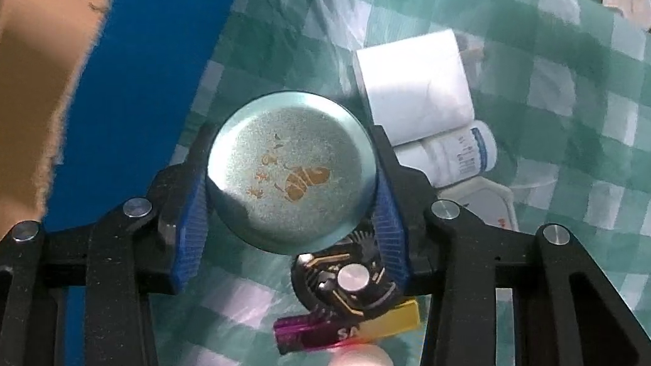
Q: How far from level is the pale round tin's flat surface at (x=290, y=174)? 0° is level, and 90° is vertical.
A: 6 degrees.
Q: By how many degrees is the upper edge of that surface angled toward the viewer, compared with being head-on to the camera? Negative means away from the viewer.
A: 3
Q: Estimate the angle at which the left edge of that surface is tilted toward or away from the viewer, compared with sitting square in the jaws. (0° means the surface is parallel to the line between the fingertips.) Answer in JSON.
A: {"direction": "away", "degrees": 1}
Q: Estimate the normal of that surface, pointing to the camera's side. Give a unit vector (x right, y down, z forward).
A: x=0.07, y=0.07, z=-0.99
